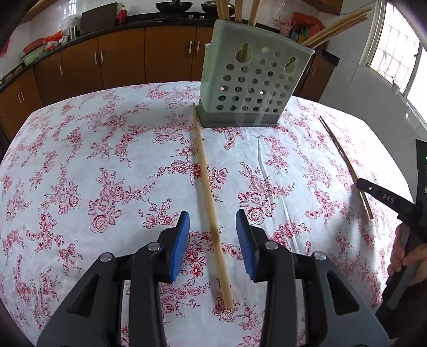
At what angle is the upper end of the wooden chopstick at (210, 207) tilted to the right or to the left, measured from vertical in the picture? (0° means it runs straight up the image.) 10° to the left.
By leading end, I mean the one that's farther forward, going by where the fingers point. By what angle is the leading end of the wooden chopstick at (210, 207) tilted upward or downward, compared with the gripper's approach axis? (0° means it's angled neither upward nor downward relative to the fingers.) 40° upward.
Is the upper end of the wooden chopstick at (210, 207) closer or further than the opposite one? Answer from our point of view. Further.
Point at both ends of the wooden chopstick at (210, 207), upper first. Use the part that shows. (193, 102) and (229, 309)
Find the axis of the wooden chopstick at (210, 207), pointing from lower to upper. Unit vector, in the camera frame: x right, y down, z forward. [-0.17, -0.81, 0.57]
